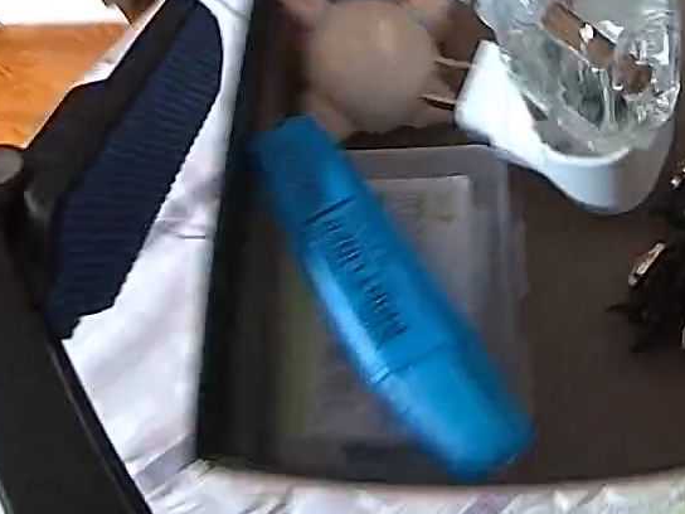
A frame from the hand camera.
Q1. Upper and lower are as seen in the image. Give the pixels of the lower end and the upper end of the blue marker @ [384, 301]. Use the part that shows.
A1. [502, 466] and [280, 125]

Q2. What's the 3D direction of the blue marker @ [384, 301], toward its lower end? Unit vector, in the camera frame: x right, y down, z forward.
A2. (0.44, 0.80, -0.41)

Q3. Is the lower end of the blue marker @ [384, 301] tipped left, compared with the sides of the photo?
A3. no

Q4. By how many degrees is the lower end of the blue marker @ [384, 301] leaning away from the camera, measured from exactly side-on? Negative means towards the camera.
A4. -21

